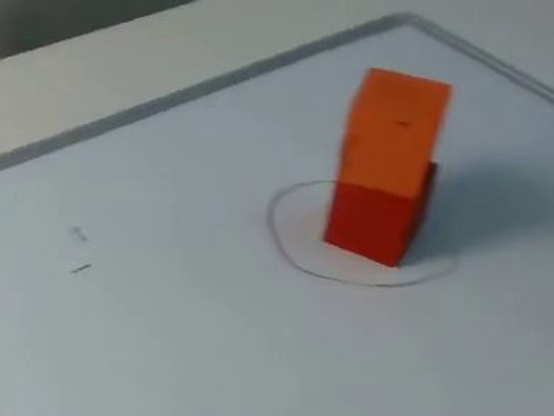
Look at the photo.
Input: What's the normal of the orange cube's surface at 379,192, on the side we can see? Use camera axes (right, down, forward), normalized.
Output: [-0.39, 0.56, -0.73]
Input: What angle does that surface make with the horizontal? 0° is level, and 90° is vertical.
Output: 87 degrees
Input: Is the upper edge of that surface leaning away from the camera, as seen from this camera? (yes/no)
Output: No
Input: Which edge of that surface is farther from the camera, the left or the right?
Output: The left edge
